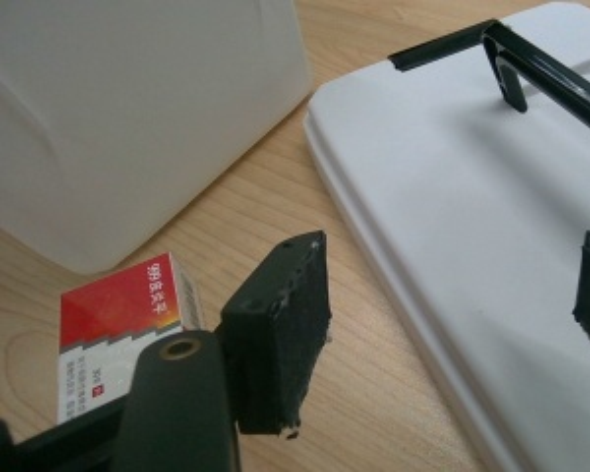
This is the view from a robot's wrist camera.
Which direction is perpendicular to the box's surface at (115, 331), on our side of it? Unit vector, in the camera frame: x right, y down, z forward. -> [-0.29, -0.60, -0.74]
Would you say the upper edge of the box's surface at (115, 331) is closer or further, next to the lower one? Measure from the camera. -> further
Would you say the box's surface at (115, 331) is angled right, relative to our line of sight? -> no
